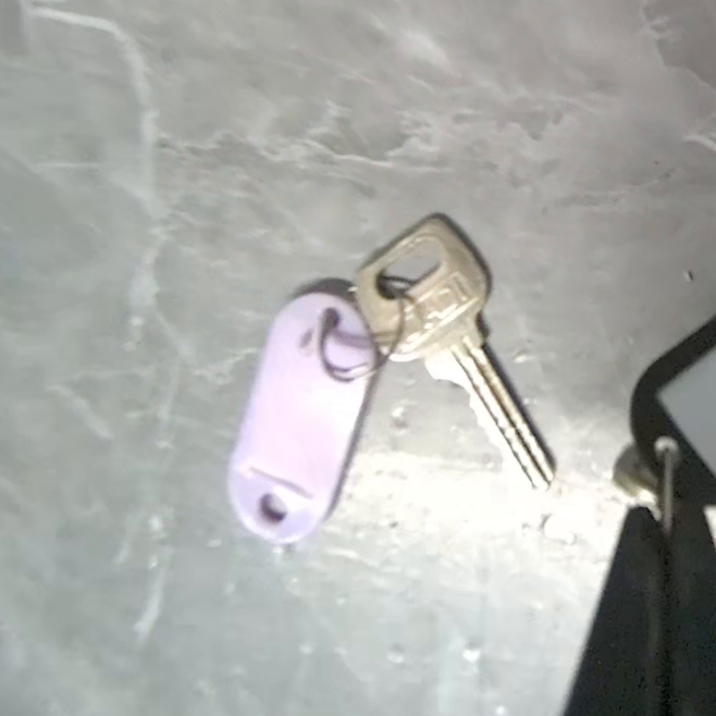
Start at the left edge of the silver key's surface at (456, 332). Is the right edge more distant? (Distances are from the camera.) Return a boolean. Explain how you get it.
Normal (right, down, forward): x=-0.41, y=0.29, z=-0.86
Result: false
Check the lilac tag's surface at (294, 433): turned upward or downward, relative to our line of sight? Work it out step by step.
Normal (right, down, forward): x=-0.46, y=0.34, z=-0.82
Result: down
